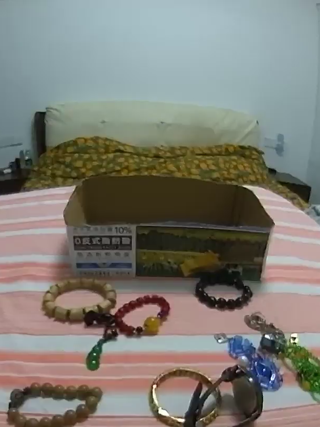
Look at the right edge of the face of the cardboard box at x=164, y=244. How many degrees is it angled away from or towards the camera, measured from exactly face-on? 5 deg away from the camera
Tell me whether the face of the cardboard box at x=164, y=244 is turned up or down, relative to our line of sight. down
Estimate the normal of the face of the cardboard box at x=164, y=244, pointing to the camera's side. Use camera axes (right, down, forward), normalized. (0.08, 0.37, -0.93)
